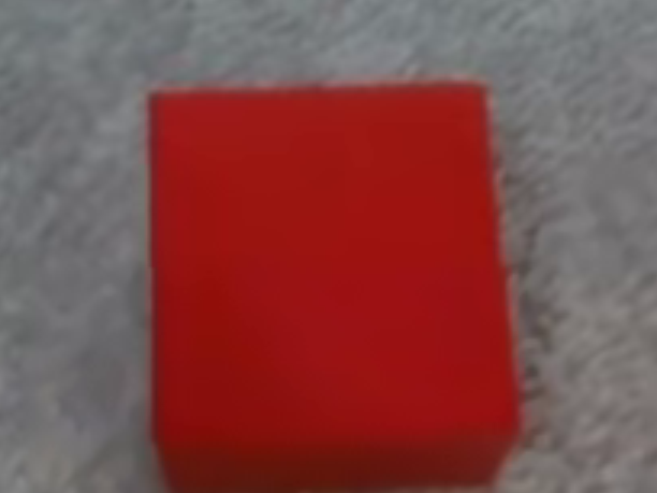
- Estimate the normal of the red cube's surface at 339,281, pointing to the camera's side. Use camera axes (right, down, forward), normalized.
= (0.03, -0.24, -0.97)
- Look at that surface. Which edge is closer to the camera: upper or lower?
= the lower edge
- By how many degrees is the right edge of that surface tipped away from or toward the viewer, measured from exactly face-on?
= away from the viewer by 2 deg
